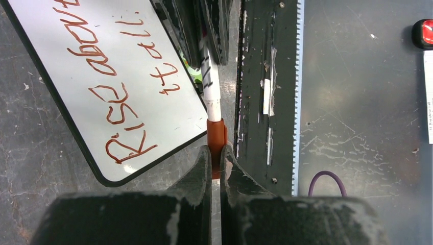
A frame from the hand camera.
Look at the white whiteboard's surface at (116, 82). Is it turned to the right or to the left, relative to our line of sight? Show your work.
Normal (right, down, forward): [0.73, -0.35, -0.59]
Result: to the right
